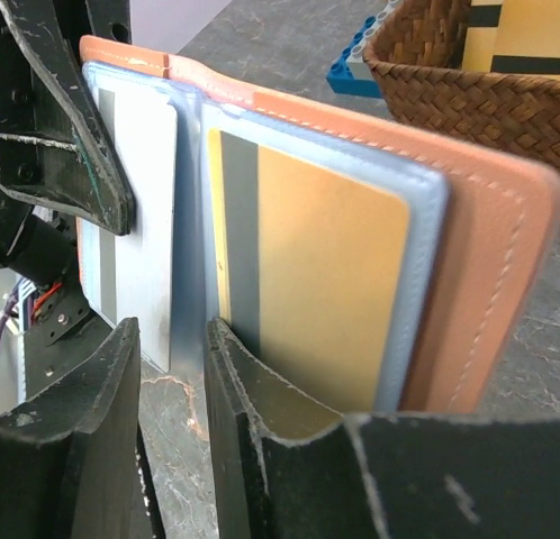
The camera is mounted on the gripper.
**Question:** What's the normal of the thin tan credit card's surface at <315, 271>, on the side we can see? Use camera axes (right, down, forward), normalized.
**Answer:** (-0.69, 0.25, -0.67)

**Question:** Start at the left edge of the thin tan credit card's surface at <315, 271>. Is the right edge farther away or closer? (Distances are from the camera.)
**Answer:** Closer.

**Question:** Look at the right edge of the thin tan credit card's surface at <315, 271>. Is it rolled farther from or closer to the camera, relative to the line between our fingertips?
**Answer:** Closer.

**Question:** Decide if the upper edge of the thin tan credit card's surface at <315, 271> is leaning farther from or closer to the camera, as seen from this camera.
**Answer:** Closer.

